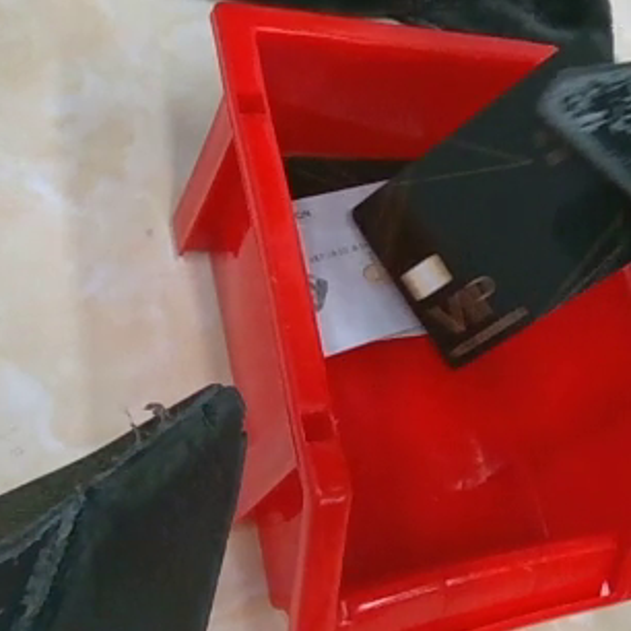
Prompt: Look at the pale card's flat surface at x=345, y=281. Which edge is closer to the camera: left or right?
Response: left

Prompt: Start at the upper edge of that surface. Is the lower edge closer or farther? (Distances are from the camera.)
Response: closer

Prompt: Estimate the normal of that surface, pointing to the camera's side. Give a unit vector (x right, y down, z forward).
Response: (0.35, -0.41, -0.84)

